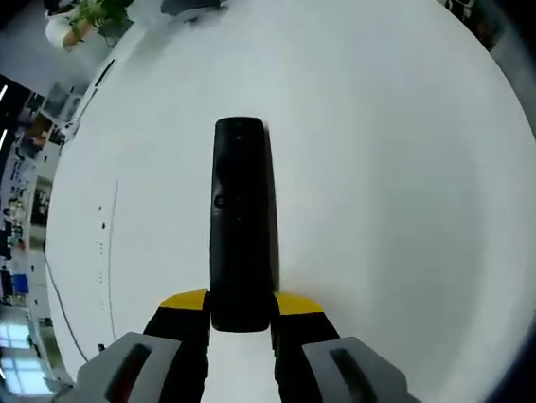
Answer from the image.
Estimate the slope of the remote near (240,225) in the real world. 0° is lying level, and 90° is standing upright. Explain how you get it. Ends: upper (238,117); lower (242,331)
Axis, lower to upper (right, down, forward): x=-0.06, y=-0.97, z=0.24
Up: x=-0.30, y=-0.18, z=-0.94
Result: 2°
